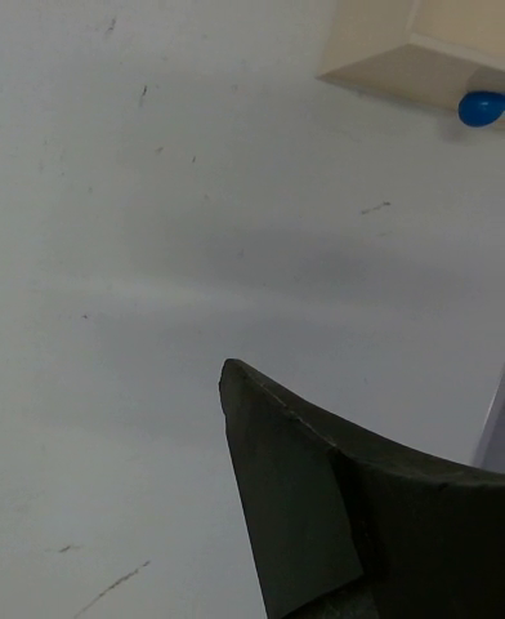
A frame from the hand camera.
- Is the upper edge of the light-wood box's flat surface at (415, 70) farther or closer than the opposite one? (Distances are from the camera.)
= Closer.
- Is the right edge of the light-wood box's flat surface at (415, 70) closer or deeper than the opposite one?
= Closer.
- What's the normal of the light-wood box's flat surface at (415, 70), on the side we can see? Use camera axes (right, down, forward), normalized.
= (-0.26, 0.95, 0.18)
